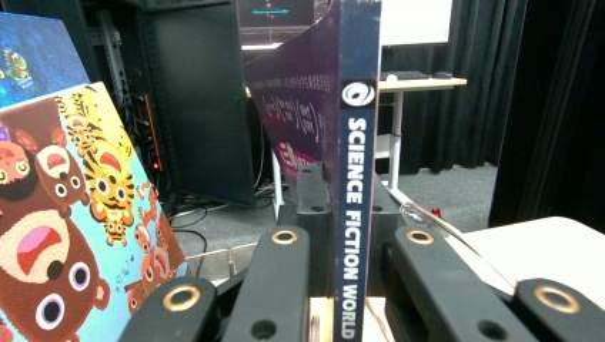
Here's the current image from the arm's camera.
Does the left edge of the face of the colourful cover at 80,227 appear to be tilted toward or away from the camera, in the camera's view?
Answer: Toward the camera.
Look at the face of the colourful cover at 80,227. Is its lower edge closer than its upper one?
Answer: Yes.
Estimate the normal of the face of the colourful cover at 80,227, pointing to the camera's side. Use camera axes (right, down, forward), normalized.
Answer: [0.97, -0.24, 0.04]
